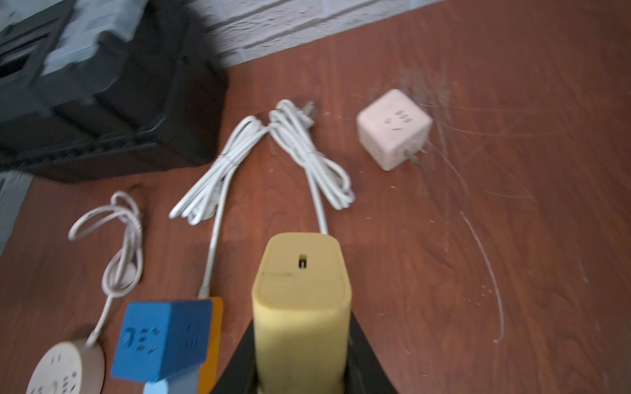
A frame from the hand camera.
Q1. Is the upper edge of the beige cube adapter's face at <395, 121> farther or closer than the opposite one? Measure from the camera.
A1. Farther.

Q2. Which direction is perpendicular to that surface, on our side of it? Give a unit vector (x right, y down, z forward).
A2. (-0.23, -0.25, -0.94)

